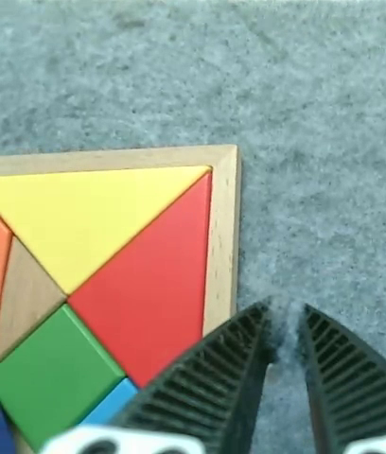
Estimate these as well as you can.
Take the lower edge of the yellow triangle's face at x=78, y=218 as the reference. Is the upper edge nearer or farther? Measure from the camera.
Farther

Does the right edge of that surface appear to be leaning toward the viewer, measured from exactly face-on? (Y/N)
Y

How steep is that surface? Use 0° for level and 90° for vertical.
0 deg

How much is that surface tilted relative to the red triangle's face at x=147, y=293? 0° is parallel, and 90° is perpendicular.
1 deg

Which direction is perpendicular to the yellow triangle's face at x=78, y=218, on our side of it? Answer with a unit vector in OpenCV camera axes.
x=-0.29, y=-0.34, z=-0.89

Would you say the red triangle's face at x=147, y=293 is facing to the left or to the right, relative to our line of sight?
Left

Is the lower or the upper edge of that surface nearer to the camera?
Lower

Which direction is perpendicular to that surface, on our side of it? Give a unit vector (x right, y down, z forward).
x=-0.28, y=-0.33, z=-0.90

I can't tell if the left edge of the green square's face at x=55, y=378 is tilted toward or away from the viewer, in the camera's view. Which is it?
Away

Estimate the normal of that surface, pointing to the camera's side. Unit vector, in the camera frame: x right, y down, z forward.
x=-0.30, y=-0.32, z=-0.90

